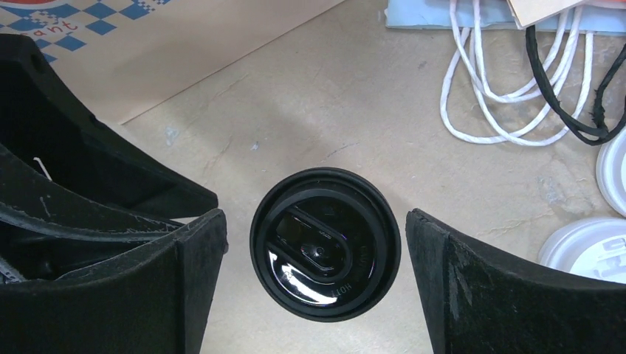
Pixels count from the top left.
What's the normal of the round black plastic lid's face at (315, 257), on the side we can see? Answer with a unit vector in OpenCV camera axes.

(-0.13, 0.02, -0.99)

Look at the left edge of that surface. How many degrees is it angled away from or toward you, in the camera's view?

7° away.

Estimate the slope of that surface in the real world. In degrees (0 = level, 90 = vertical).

5°.

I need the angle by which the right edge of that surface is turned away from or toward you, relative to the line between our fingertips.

7° toward.

